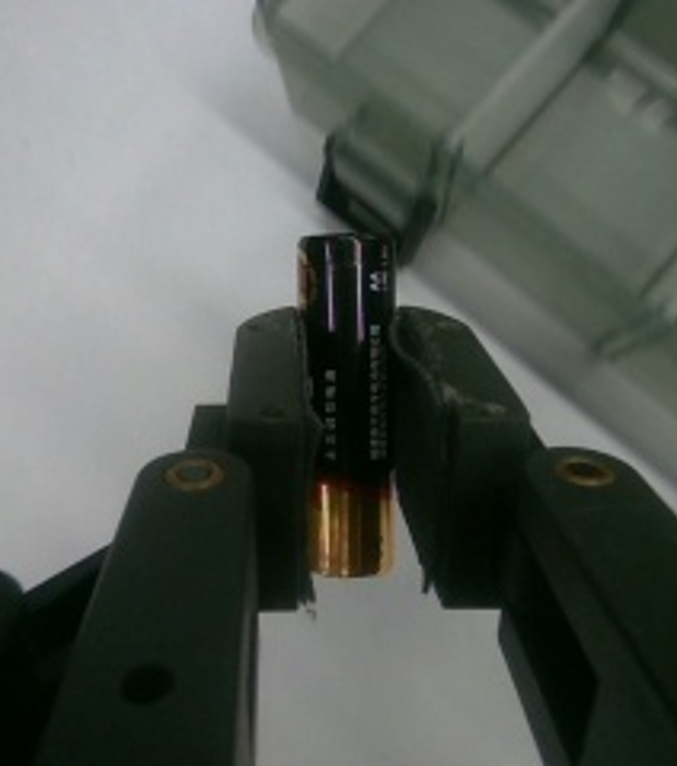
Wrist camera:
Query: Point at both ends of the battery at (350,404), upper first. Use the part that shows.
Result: (340,235) and (360,576)
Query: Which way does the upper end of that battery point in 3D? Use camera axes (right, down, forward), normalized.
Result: x=-0.06, y=-1.00, z=-0.07
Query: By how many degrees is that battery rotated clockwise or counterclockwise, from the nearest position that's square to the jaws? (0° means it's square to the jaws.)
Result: 4 degrees CCW
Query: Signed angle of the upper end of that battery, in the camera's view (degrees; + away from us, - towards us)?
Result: -6
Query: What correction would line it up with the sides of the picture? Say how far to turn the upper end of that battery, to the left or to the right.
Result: Turn it 3 degrees right
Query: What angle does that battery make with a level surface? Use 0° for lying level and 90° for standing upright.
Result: 11 degrees
